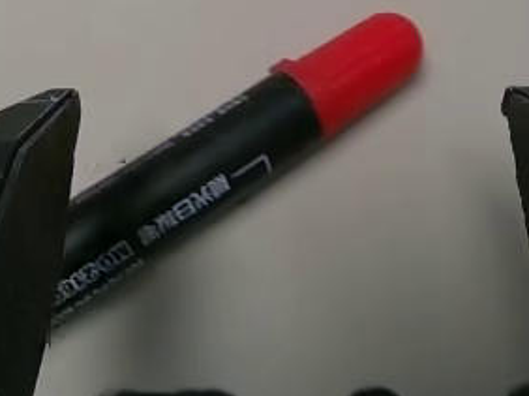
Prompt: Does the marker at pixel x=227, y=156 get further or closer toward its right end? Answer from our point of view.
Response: Further.

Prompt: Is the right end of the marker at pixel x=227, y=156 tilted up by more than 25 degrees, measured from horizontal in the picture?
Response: Yes.

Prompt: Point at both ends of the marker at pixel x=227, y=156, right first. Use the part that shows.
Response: x=418, y=30 and x=28, y=287

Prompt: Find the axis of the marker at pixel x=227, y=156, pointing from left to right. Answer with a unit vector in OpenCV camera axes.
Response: (0.80, -0.55, 0.26)

